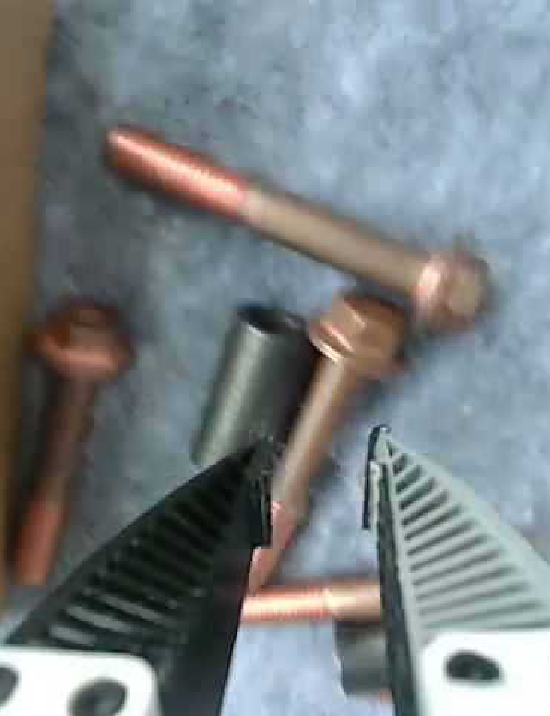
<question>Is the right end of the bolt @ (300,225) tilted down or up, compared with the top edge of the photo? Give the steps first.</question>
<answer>Ends: right (482,303); left (107,141)
Result: Down.</answer>
